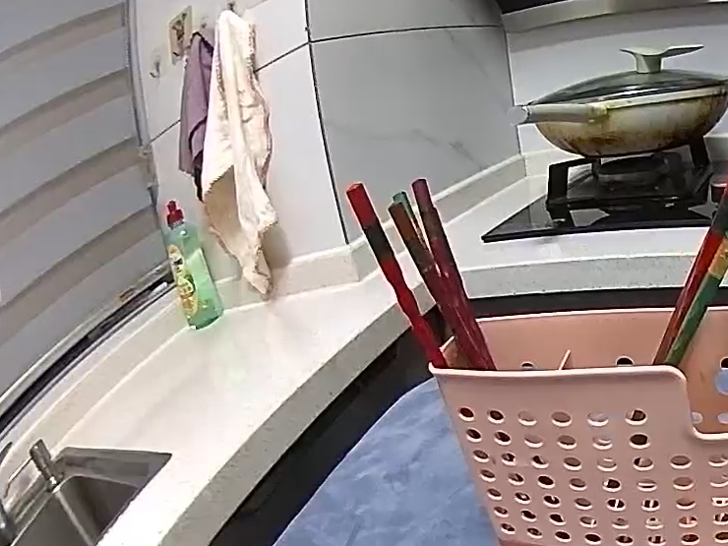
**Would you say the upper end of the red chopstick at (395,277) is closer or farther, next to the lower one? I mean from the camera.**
Closer

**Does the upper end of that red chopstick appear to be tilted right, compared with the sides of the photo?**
No

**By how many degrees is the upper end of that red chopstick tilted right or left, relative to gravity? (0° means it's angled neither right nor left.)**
10° left

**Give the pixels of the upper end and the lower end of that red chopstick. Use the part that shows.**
(352,184) and (443,369)

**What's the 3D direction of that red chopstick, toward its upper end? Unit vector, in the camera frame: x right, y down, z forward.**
x=-0.48, y=-0.84, z=-0.26

